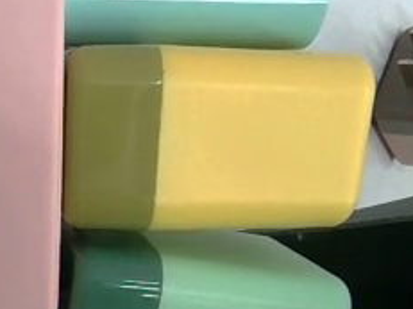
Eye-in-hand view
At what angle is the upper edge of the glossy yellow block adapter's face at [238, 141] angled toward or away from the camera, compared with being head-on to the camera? 2° toward
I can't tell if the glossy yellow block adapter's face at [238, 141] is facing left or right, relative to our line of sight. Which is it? right
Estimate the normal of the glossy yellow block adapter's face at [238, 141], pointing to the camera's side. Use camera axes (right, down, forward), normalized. x=0.37, y=0.04, z=-0.93
